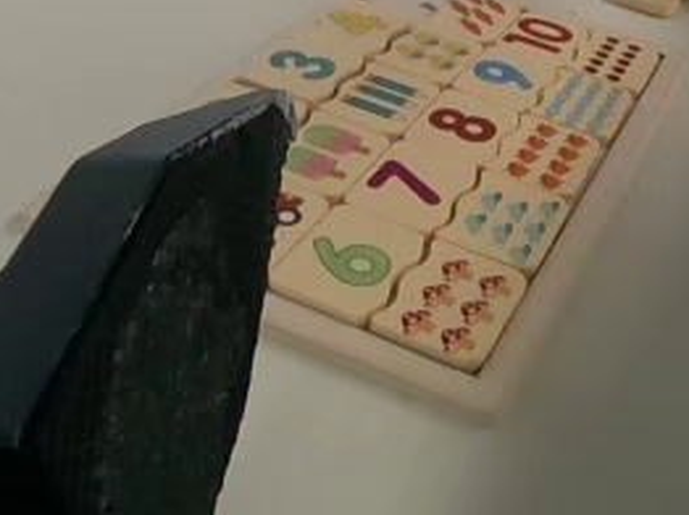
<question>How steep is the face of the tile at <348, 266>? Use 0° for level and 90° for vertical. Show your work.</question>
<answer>Normal (right, down, forward): [0.07, -0.75, -0.66]
Up: [0.09, -0.75, -0.65]
Result: 1 degree</answer>
